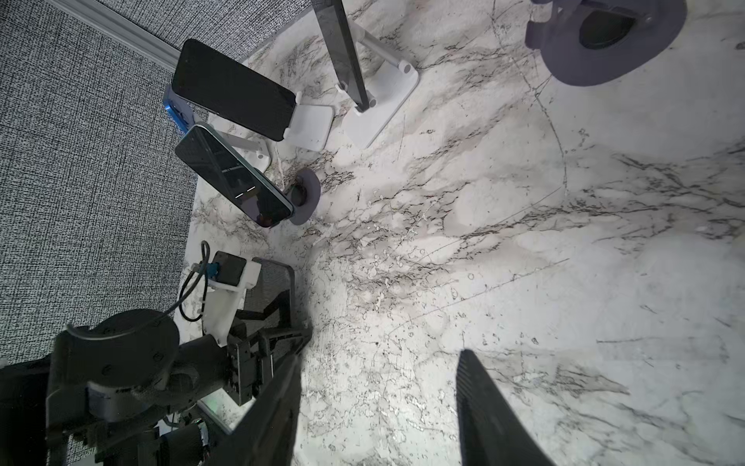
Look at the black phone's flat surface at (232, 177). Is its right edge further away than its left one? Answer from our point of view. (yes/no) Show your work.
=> Normal (right, down, forward): (-0.12, 0.74, -0.66)
Result: No
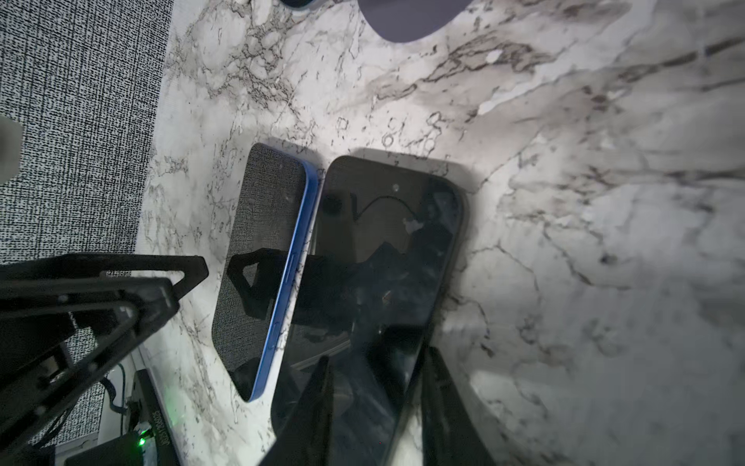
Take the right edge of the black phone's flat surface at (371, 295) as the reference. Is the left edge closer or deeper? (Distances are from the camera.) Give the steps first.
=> Normal (right, down, forward): (-0.58, -0.04, -0.81)
Result: Deeper
